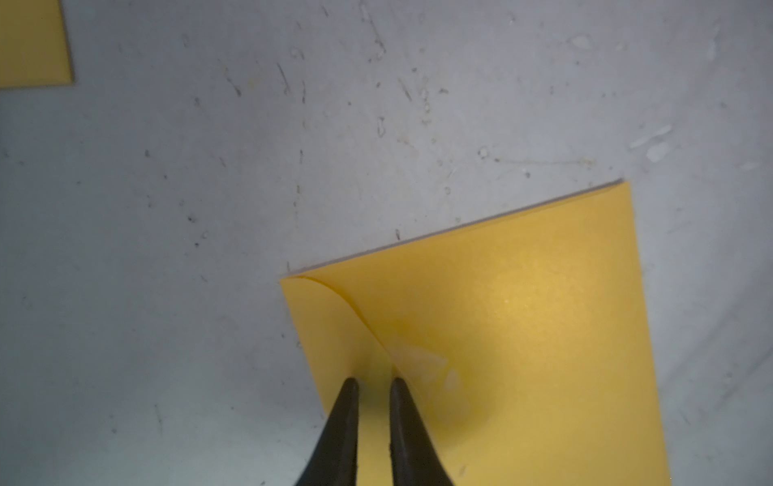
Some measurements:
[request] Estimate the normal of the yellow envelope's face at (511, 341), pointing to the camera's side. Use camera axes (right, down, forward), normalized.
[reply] x=-0.06, y=0.18, z=-0.98
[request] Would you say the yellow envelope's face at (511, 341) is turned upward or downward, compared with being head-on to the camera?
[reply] down
